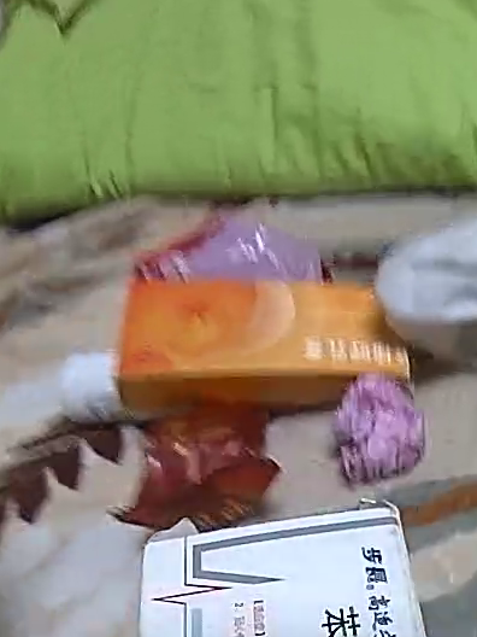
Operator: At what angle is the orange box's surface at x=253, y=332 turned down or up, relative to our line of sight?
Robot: 26 deg up
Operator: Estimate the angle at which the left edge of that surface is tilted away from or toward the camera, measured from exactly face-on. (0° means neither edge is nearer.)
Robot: 6 deg away
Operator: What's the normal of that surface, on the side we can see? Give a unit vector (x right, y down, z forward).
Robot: x=-0.12, y=-0.46, z=-0.88
